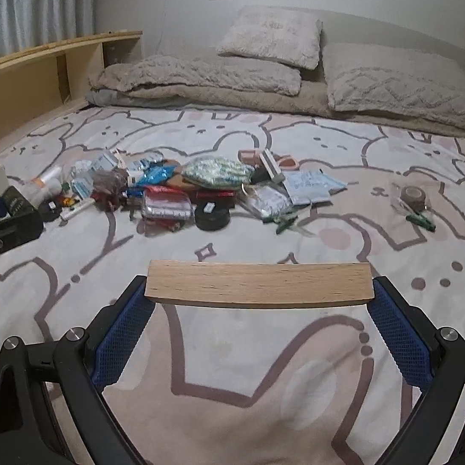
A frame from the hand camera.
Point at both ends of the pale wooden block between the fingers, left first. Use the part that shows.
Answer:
(145, 279) and (374, 284)
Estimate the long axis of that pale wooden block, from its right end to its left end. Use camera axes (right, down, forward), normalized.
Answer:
x=-1.00, y=-0.04, z=0.07
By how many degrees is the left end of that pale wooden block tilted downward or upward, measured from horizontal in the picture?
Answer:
upward by 1 deg
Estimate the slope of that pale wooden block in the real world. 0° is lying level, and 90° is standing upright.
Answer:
2 deg
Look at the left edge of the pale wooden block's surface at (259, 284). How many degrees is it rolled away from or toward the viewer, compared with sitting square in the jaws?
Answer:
toward the viewer by 3 deg
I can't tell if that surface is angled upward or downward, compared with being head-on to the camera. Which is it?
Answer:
upward
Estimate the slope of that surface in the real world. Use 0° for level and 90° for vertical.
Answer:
23 deg
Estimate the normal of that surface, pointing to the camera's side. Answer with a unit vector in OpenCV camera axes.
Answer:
x=-0.04, y=-0.45, z=-0.89
